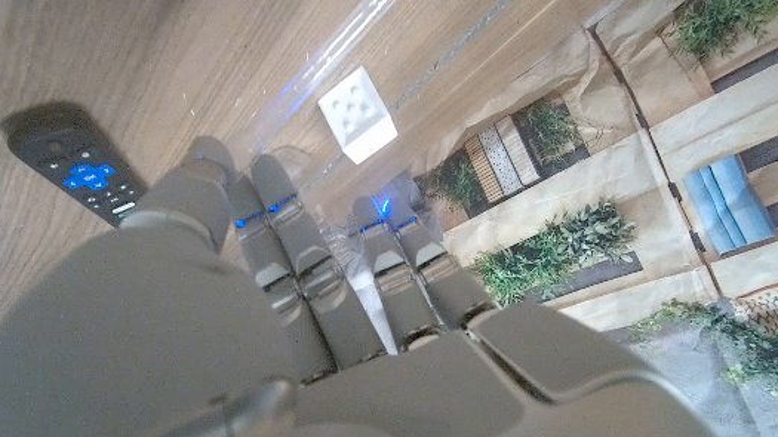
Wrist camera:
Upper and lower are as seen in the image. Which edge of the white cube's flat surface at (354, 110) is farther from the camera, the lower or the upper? The upper edge.
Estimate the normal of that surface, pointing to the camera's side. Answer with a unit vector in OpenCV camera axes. (-0.17, -0.15, -0.97)
